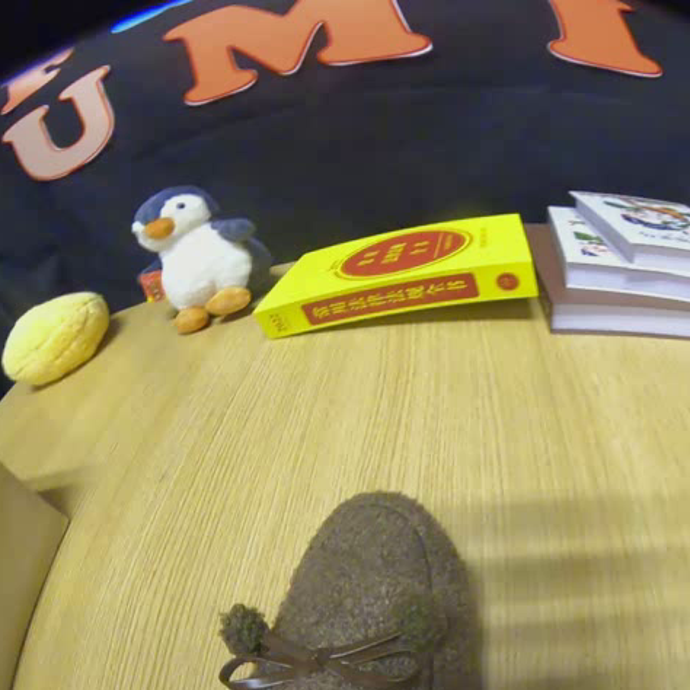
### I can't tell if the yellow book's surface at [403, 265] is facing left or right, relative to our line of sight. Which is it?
Left

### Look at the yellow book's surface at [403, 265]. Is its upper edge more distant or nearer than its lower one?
More distant

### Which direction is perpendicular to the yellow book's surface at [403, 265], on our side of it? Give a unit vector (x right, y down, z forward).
x=-0.37, y=-0.80, z=-0.48

